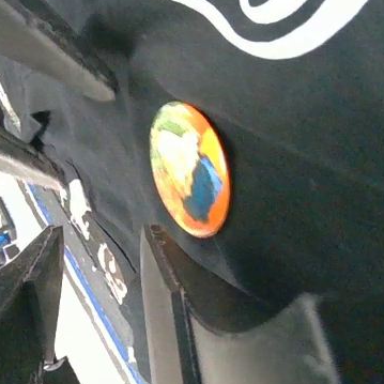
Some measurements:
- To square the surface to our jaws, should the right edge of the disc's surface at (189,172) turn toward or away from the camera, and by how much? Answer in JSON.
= {"turn": "away", "degrees": 65}
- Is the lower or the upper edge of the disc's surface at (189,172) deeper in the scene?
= Lower
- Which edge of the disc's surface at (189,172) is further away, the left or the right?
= Left
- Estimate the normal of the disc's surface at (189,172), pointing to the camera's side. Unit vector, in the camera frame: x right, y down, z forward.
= x=-0.82, y=0.29, z=-0.49
